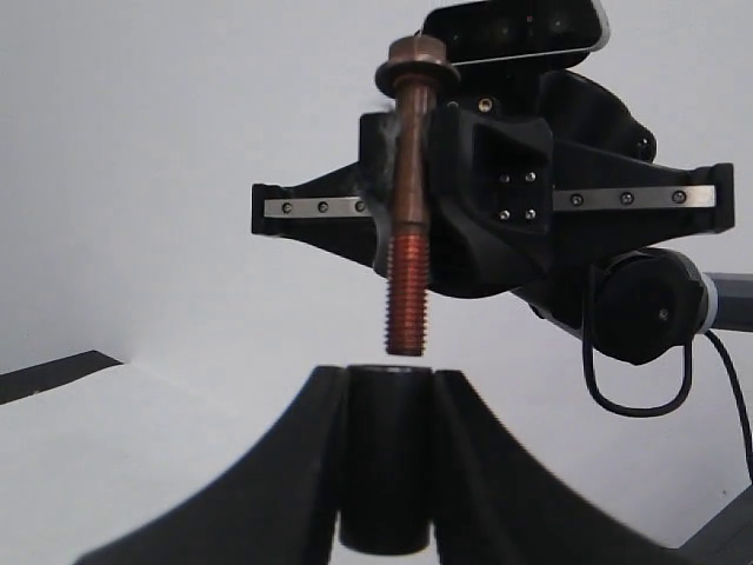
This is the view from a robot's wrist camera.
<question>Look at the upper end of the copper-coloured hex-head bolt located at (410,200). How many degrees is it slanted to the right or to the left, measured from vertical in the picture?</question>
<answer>1 deg right.</answer>
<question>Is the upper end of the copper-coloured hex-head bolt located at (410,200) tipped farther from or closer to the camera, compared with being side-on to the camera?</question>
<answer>Farther.</answer>
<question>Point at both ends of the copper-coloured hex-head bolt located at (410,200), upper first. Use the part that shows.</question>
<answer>(414,35) and (406,356)</answer>
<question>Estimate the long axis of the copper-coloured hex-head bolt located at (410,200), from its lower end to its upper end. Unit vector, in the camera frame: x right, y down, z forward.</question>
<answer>[0.03, -0.99, 0.14]</answer>
